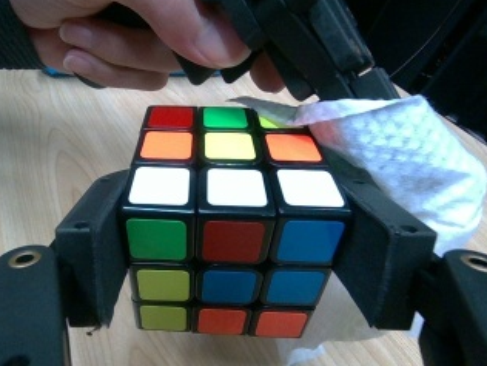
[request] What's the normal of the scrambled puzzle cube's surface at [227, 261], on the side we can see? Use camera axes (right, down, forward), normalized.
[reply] (0.11, 0.59, -0.80)
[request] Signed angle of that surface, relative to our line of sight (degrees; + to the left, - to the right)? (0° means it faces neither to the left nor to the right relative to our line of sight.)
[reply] -5
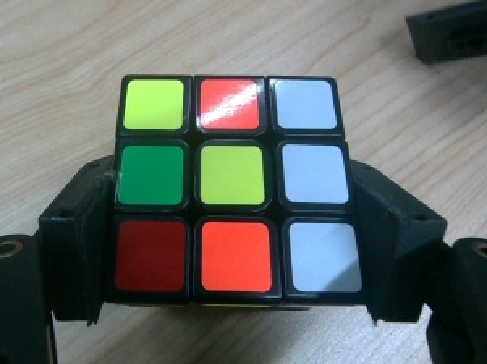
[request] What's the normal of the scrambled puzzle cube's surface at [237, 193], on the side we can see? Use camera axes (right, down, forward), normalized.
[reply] (0.11, -0.34, -0.93)
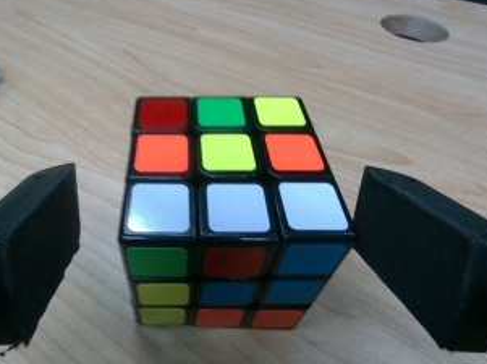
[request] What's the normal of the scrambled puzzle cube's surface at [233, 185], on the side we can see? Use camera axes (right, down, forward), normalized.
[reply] (0.16, -0.60, -0.78)
